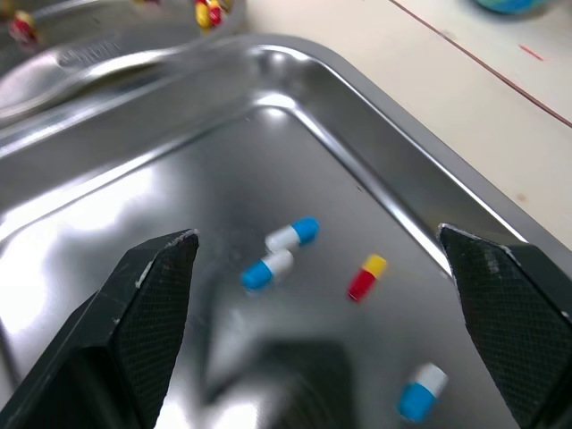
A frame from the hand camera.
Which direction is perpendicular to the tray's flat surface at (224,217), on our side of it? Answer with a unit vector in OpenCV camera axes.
[0.03, -0.52, -0.86]
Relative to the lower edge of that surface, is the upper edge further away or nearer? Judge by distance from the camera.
Further away.
